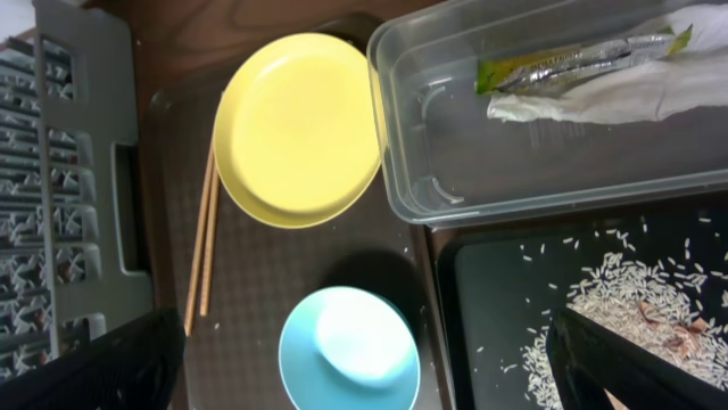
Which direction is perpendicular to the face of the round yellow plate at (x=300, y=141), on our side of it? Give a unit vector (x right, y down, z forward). [-0.31, -0.04, -0.95]
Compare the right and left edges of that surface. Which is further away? left
